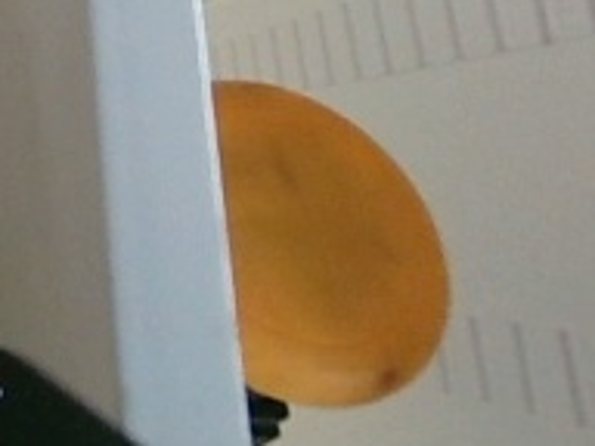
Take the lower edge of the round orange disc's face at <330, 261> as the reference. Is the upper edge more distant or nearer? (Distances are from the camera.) more distant
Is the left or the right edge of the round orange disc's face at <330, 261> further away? the right edge
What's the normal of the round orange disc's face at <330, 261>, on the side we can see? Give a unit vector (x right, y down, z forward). (0.35, -0.24, -0.90)
